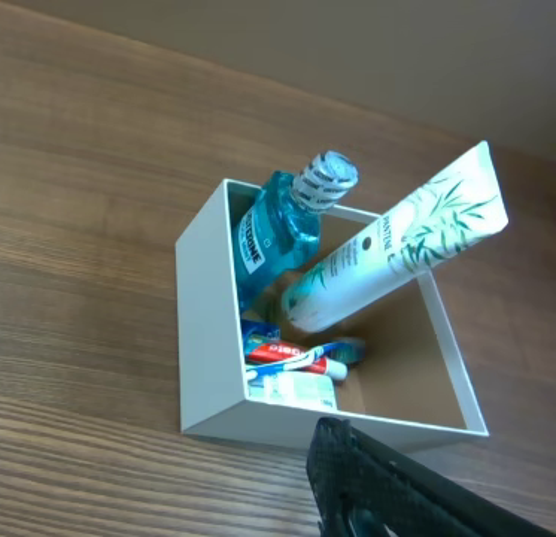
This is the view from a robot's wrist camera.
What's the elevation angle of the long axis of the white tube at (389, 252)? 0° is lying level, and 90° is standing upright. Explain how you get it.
Ends: right (515, 167); left (288, 320)
Axis, left to right (right, down, forward): [0.57, -0.51, -0.64]
Up: [0.53, -0.50, -0.69]
Result: 86 deg
